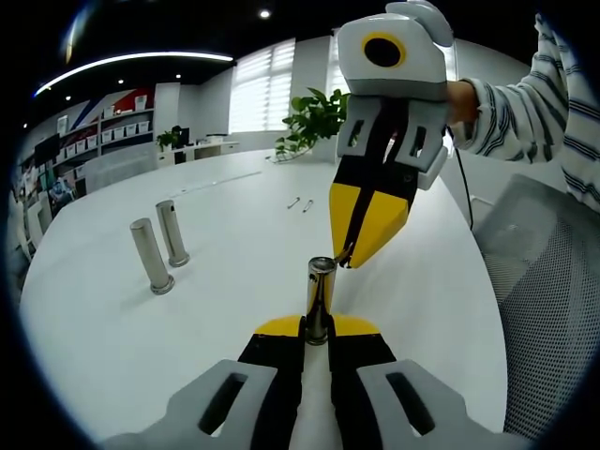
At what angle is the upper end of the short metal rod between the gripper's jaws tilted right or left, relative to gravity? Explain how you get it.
Ends: upper (323, 257); lower (314, 344)
Axis, lower to upper (right, down, forward): (0.02, -0.92, -0.40)
Up: (0.04, -0.90, -0.44)
Result: 1 deg left.
